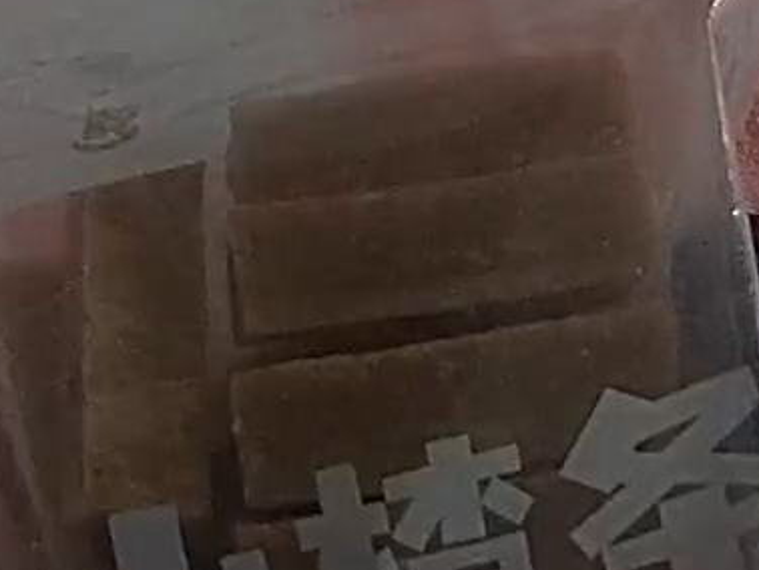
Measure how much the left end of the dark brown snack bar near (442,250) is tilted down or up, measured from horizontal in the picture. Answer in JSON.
{"direction": "down", "degrees": 8}
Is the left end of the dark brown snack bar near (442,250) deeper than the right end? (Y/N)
N
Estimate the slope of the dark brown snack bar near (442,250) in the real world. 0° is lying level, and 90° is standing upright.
5 degrees
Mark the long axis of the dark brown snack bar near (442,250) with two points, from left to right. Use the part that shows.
(231,277) and (651,215)
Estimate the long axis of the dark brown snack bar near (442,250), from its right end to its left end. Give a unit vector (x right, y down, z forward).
[-0.99, 0.12, -0.11]
